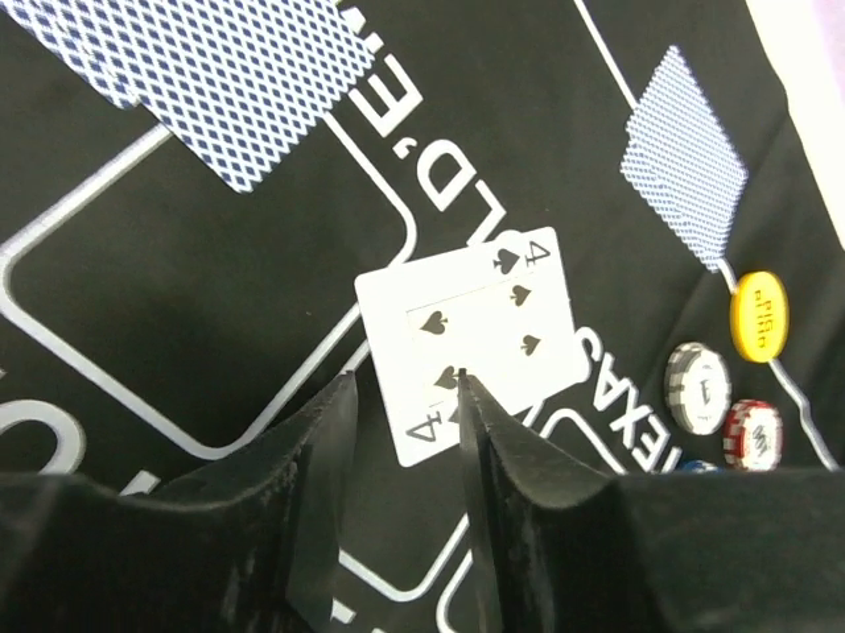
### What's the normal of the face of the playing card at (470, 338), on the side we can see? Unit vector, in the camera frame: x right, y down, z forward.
(0.54, -0.01, -0.84)

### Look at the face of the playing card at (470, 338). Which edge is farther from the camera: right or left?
right

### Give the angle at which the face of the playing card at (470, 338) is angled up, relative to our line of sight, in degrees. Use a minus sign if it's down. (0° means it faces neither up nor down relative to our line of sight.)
-2

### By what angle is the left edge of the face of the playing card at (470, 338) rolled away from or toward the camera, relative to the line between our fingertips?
33° toward

